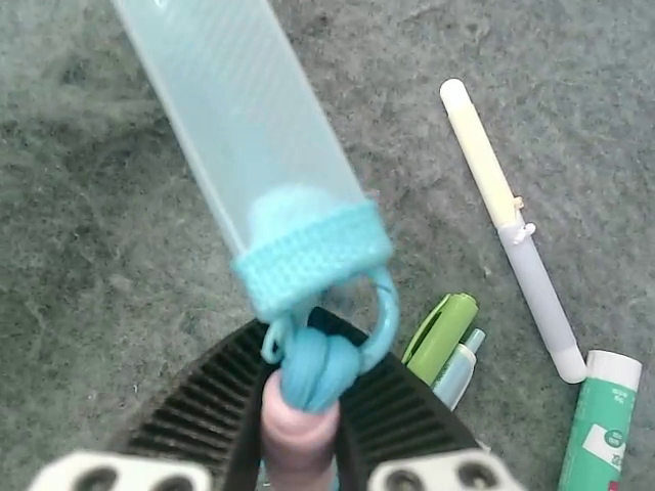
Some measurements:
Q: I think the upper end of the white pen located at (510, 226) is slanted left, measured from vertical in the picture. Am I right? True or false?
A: true
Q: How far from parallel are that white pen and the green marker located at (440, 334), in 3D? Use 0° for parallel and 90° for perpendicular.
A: 56°
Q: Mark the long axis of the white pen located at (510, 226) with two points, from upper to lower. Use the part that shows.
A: (448, 80) and (577, 382)
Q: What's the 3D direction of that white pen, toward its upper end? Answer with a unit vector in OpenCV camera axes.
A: [-0.34, -0.93, 0.15]
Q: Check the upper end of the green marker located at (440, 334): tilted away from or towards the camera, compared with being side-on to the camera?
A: away
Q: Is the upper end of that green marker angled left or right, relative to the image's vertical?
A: right
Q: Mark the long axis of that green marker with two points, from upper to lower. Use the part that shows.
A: (465, 293) and (414, 375)
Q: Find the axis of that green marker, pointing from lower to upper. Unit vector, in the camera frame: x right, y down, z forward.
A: [0.58, -0.77, 0.26]
